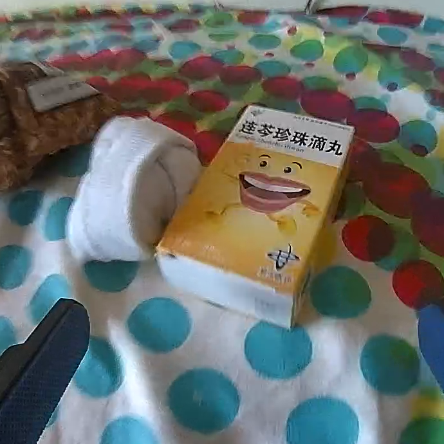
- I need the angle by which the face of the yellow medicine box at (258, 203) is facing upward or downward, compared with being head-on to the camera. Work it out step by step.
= Normal (right, down, forward): [-0.11, -0.59, -0.80]
Result: upward by 39°
